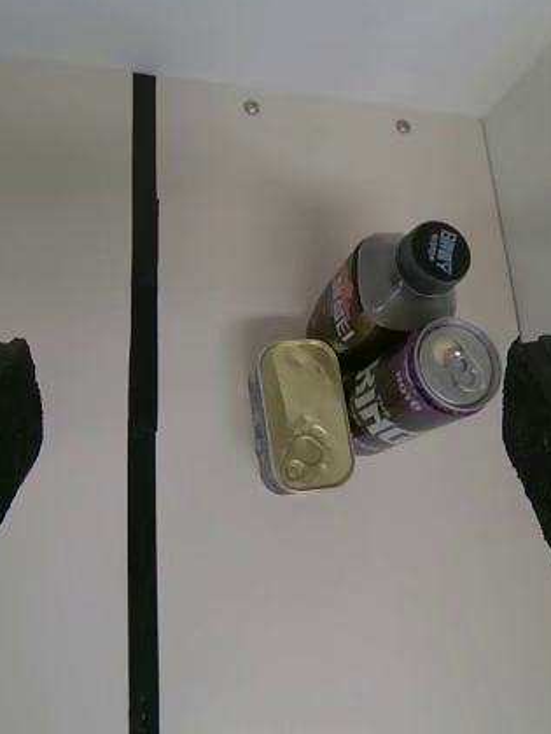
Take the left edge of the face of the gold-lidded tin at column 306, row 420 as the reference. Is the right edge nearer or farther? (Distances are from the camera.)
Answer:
Farther.
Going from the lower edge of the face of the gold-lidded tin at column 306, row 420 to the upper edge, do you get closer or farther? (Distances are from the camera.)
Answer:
Farther.
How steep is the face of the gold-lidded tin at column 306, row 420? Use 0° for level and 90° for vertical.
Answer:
4 degrees.
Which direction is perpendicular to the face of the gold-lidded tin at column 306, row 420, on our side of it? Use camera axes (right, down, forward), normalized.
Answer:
x=0.18, y=-0.23, z=-0.96
